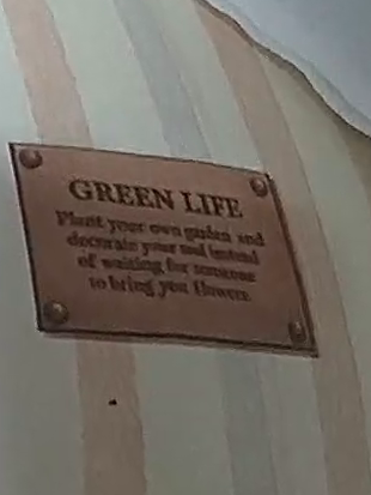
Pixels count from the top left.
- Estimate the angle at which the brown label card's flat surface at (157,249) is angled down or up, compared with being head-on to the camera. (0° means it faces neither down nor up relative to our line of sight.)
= 31 deg up
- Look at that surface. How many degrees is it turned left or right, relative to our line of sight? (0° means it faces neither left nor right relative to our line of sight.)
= 25 deg right
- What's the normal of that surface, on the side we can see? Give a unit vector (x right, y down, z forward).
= (0.41, -0.47, -0.78)
